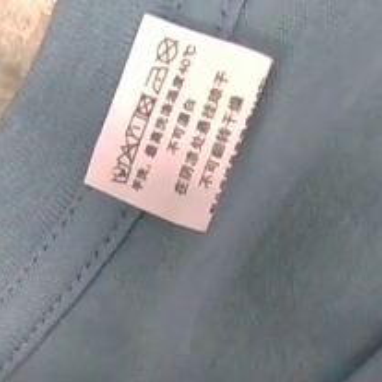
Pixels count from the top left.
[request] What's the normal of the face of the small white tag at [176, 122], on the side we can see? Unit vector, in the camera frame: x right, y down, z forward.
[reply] x=0.03, y=0.09, z=-1.00
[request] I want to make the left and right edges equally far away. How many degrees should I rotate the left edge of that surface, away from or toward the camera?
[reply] Turn it 1 degree away from the camera.
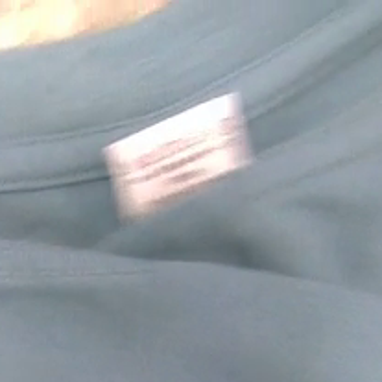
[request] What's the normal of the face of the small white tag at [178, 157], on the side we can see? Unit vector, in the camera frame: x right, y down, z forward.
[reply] x=0.29, y=-0.04, z=-0.96
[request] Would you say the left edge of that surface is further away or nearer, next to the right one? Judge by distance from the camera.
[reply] Nearer.
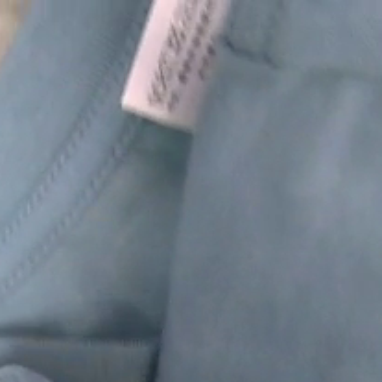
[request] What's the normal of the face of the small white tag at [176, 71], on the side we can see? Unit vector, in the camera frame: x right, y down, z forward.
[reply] x=0.15, y=0.27, z=-0.95
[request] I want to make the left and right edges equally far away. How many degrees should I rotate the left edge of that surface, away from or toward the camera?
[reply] Turn it 8 degrees away from the camera.
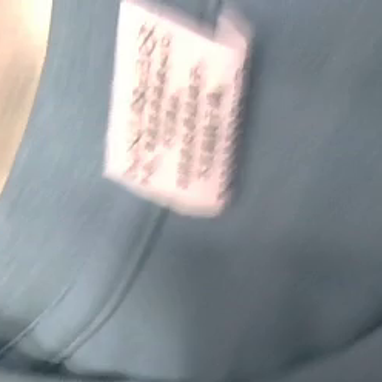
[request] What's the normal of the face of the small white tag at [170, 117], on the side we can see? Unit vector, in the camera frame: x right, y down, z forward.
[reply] x=-0.24, y=0.38, z=-0.89
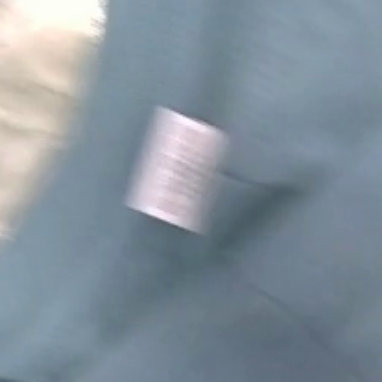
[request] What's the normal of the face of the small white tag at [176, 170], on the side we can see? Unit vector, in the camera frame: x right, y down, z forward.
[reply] x=0.06, y=0.07, z=-1.00
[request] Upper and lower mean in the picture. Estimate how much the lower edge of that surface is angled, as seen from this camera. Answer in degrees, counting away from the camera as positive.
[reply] 3
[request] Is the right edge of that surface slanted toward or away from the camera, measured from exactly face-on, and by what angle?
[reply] 3 degrees away.
